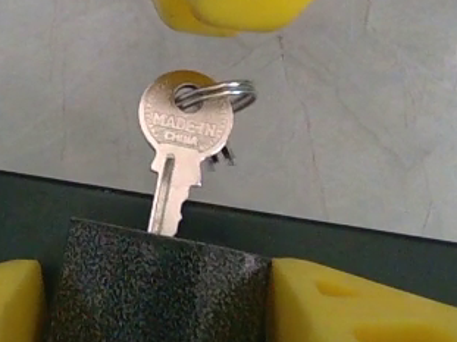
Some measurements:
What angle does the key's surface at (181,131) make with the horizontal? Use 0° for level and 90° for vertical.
6°

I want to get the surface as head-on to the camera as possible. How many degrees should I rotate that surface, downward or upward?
turn it 8° down

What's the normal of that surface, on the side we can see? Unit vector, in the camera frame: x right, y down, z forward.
x=0.17, y=-0.07, z=-0.98

